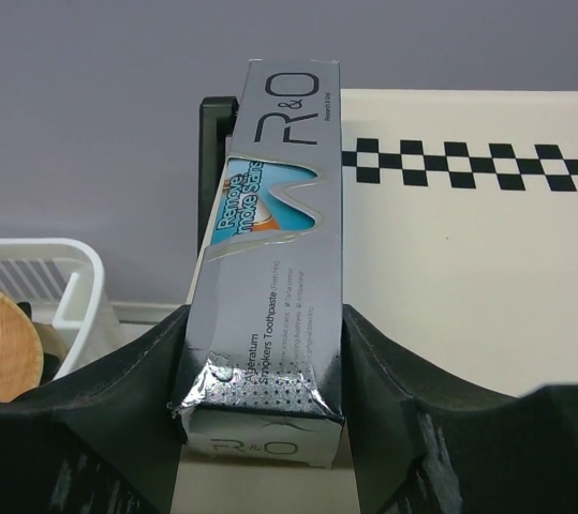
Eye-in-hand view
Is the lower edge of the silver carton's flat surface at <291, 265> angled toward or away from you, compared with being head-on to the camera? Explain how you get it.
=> Normal (right, down, forward): x=0.01, y=-0.63, z=-0.78
Result: Toward.
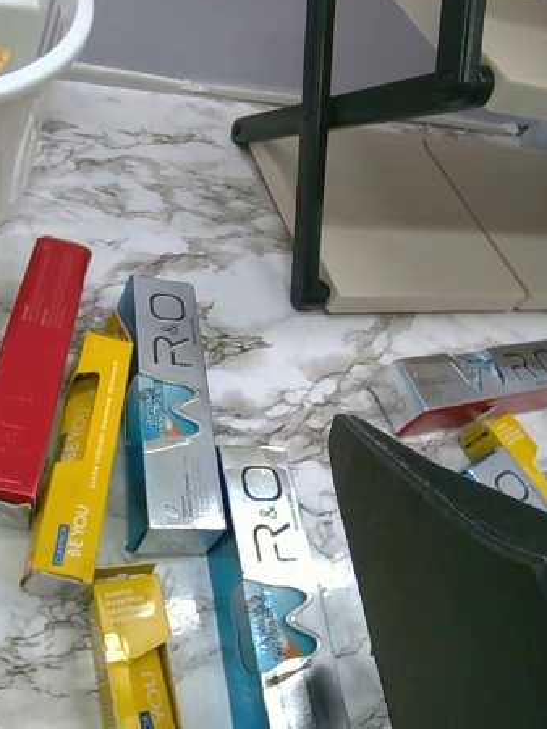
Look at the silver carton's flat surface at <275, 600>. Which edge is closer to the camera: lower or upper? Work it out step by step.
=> Normal (right, down, forward): x=0.40, y=-0.54, z=-0.74
Result: Lower.
